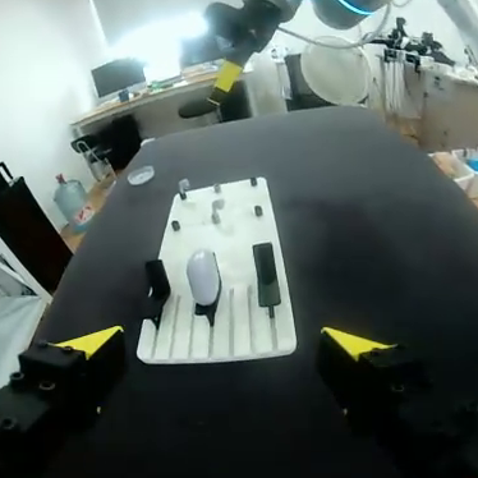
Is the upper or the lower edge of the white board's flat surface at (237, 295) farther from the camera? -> the upper edge
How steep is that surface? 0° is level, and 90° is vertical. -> 0°
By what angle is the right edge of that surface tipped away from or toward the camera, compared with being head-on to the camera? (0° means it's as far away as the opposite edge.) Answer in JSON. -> {"direction": "toward", "degrees": 14}
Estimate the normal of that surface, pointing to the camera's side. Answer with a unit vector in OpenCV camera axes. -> x=-0.19, y=-0.73, z=-0.66
